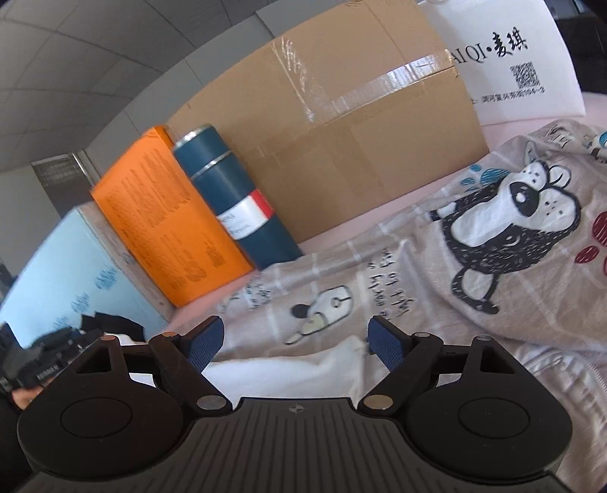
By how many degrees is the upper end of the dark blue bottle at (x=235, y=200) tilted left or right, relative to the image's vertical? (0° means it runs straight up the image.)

left by 35°

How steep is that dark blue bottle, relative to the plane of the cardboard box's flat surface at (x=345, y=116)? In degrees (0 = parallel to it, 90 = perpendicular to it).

0°

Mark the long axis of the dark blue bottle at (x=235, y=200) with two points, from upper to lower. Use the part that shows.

(x=188, y=133) and (x=283, y=268)

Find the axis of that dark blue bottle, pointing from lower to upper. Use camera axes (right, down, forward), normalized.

(-0.51, -0.77, -0.38)

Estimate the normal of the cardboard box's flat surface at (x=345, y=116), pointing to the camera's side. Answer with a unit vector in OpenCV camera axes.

(-0.12, 0.49, -0.86)

